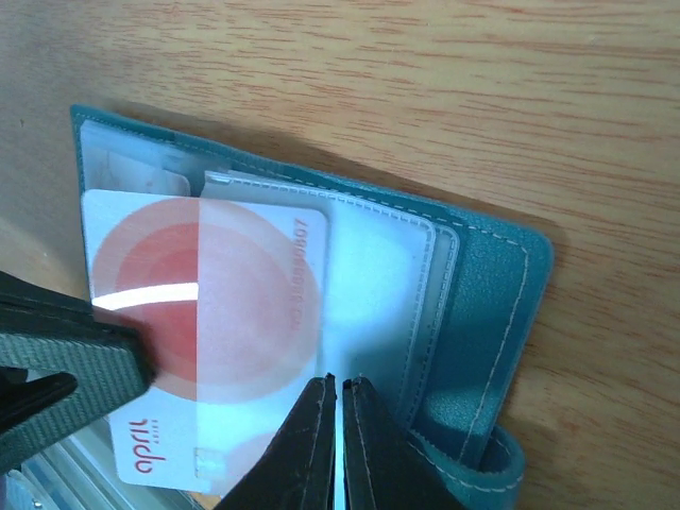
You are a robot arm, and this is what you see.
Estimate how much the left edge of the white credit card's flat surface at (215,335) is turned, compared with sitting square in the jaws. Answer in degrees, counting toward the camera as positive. -6
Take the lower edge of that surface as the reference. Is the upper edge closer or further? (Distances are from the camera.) closer
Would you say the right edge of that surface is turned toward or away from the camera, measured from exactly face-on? toward the camera
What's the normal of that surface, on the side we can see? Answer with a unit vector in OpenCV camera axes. [-0.10, 0.30, -0.95]
